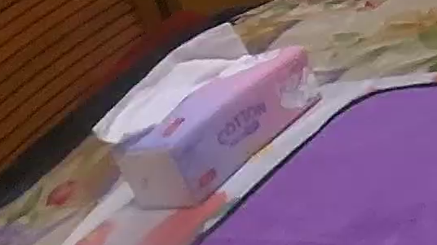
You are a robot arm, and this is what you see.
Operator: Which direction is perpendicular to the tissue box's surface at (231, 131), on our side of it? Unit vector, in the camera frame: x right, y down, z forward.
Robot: [0.62, -0.04, -0.78]
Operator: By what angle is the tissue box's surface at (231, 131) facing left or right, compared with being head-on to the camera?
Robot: right by 40°
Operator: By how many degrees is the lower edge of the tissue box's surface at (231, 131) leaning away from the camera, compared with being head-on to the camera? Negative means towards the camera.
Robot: -2
